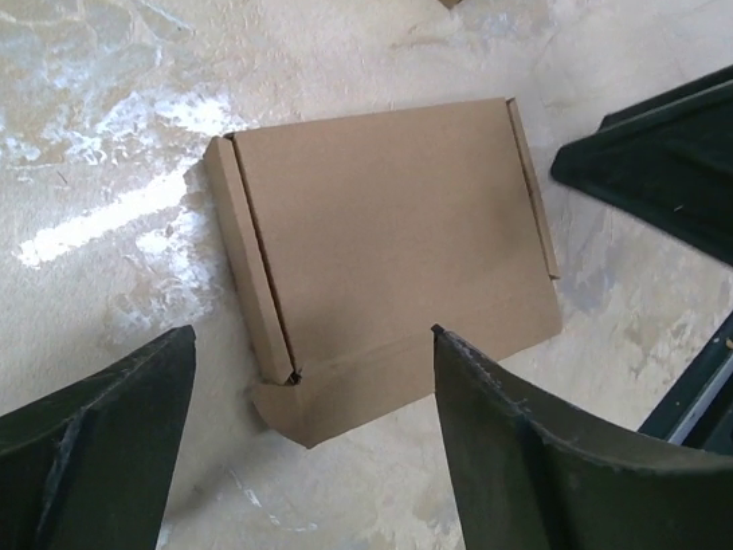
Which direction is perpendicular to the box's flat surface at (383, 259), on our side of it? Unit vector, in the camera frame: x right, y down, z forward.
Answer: x=0.50, y=-0.07, z=-0.86
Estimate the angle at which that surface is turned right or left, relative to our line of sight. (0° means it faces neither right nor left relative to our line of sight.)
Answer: Right by 32 degrees
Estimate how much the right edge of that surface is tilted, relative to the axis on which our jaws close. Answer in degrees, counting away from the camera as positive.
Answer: 26
